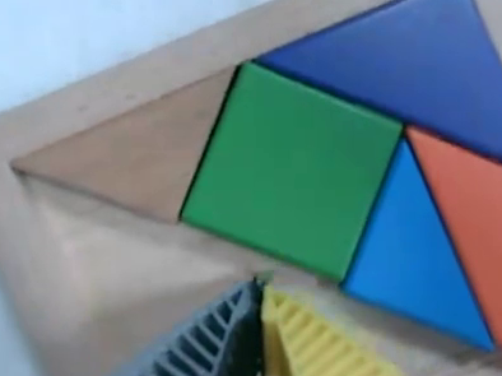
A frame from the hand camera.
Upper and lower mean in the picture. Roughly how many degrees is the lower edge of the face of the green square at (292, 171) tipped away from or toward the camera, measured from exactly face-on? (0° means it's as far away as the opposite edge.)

toward the camera by 4 deg

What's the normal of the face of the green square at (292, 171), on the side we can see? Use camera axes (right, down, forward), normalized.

x=-0.06, y=-0.04, z=-1.00

